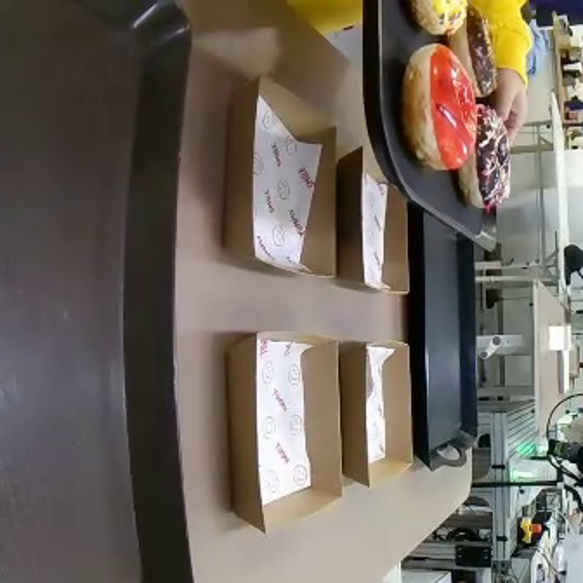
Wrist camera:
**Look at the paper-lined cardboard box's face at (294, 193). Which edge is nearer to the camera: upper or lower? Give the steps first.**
Normal (right, down, forward): (0.87, -0.07, -0.50)
Result: lower

